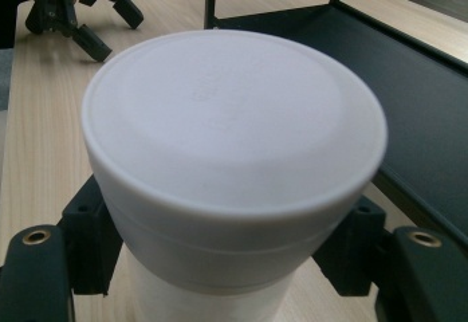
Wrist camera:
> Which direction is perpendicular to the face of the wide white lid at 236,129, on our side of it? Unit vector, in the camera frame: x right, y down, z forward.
(0.14, -0.62, -0.77)
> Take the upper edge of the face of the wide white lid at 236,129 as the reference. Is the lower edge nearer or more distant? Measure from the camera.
nearer
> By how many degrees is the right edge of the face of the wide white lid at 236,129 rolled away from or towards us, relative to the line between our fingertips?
0 deg
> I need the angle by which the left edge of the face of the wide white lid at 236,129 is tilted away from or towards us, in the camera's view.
towards us by 12 deg
